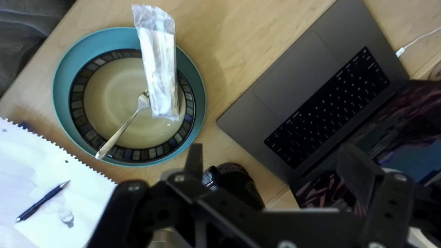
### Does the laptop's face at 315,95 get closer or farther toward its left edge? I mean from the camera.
Closer

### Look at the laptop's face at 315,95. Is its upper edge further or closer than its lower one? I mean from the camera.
Closer

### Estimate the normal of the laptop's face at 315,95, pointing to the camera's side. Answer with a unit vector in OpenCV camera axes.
(0.13, 0.39, -0.91)

